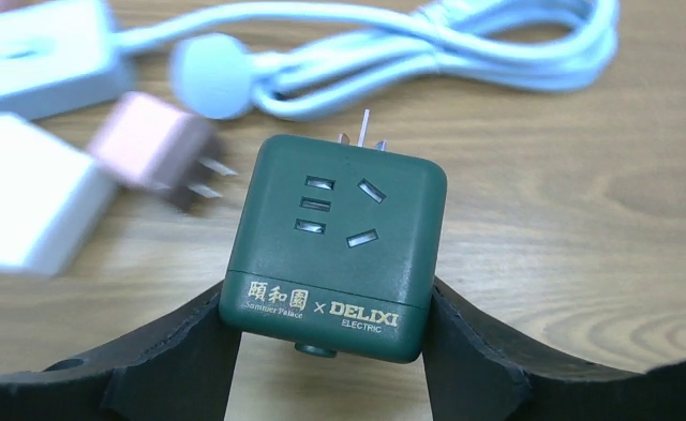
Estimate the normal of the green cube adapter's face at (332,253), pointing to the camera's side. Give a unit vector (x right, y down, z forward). (-0.01, -0.23, -0.97)
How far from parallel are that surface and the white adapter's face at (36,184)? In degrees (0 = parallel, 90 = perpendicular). 2°
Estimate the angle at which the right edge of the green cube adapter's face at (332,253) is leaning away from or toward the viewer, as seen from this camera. toward by 2°
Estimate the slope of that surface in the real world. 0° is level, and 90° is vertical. 3°
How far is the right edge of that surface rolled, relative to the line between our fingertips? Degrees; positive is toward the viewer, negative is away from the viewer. 0
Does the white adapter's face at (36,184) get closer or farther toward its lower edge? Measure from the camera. closer
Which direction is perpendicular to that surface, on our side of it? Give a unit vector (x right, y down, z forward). (0.02, -0.26, -0.97)
